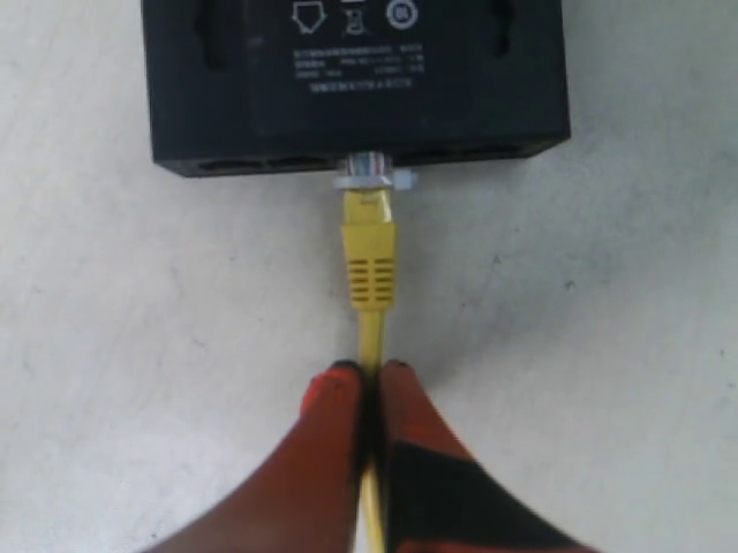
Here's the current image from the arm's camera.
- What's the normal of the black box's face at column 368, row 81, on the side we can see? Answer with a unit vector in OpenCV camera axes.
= (0.05, 0.11, -0.99)
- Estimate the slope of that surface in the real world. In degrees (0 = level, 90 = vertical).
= 4°.
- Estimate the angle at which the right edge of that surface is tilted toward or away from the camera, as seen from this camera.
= Away by 3°.
